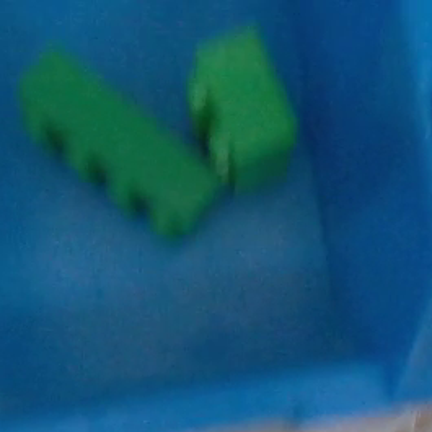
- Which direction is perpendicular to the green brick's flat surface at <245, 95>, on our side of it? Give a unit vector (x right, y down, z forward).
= [-0.04, -0.19, -0.98]
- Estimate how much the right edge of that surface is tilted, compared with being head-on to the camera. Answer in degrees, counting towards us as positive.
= 0
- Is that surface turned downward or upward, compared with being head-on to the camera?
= up
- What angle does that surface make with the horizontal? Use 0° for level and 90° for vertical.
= 3 degrees
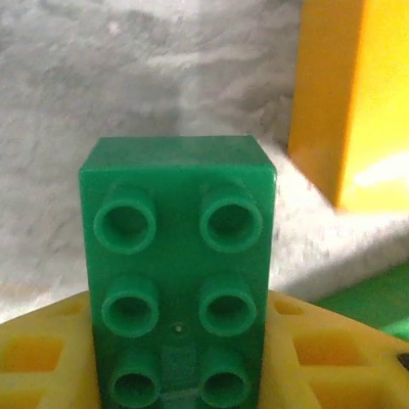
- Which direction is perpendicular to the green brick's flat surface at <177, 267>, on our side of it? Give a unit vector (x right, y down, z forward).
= [0.11, 0.34, -0.93]
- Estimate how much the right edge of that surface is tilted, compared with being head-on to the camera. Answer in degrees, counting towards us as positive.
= -3
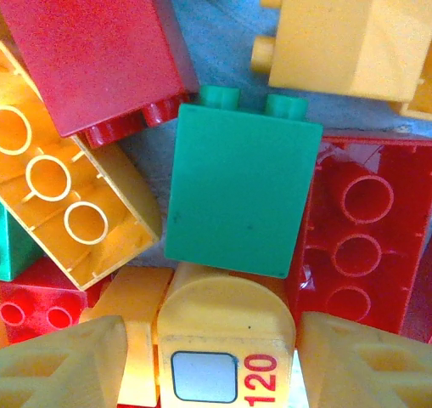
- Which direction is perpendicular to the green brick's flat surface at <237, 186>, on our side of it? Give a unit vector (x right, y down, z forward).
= [-0.08, 0.31, -0.95]
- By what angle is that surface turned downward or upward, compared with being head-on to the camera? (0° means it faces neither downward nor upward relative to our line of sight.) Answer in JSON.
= {"direction": "down", "degrees": 15}
